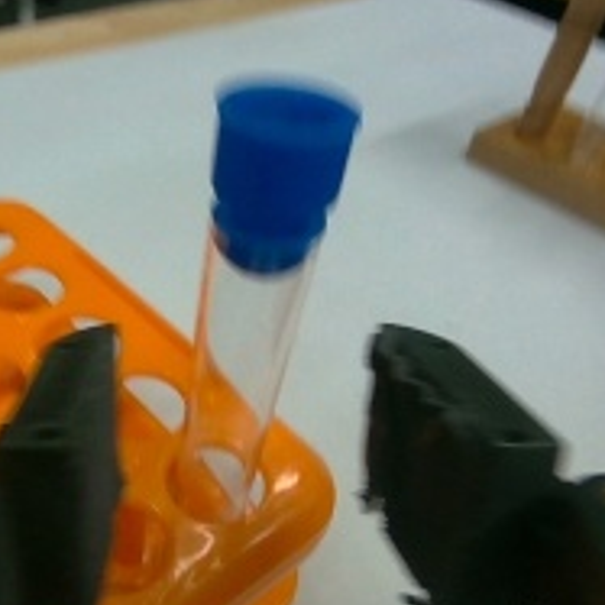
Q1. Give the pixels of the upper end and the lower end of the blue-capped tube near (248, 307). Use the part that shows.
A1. (292, 83) and (206, 520)

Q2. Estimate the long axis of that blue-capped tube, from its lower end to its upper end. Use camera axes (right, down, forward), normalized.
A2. (0.19, -0.74, -0.64)

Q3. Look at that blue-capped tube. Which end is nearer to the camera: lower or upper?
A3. the upper end

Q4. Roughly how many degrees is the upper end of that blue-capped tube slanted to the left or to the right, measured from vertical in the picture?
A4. to the right by 11°

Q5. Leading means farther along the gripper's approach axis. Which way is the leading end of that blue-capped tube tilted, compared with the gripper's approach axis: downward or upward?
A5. downward

